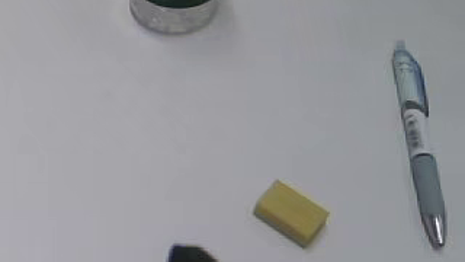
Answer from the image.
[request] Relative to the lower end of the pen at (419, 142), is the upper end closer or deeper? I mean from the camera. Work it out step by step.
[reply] Ends: upper (401, 41); lower (438, 248)
Axis, lower to upper (right, down, forward): [0.02, -0.78, 0.63]
Result: deeper
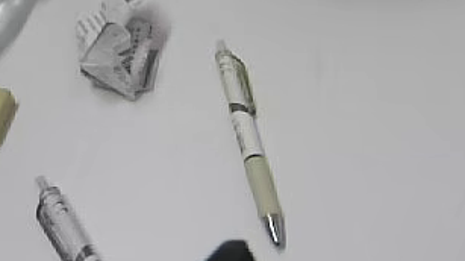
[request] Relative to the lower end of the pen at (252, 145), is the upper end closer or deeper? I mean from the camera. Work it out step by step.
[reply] Ends: upper (224, 40); lower (279, 249)
Axis, lower to upper (right, down, forward): [-0.18, -0.76, 0.62]
Result: deeper
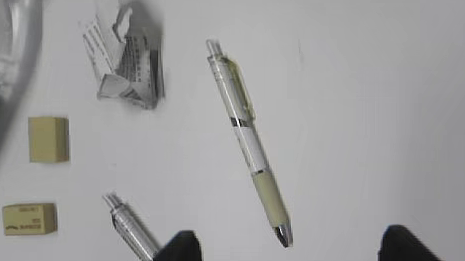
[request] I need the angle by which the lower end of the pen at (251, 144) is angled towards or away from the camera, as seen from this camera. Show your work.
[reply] Ends: lower (287, 246); upper (214, 38)
Axis, upper to lower (right, down, forward): [0.33, 0.94, -0.08]
Result: towards the camera by 3°
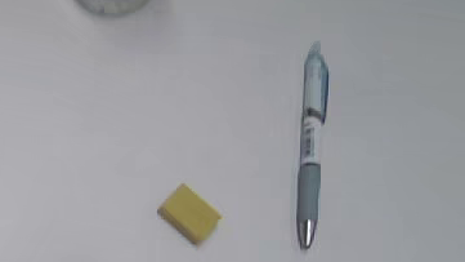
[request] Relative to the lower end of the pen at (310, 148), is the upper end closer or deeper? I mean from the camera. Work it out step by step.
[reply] Ends: upper (317, 41); lower (304, 248)
Axis, lower to upper (right, down, forward): [0.06, -0.85, 0.52]
Result: deeper
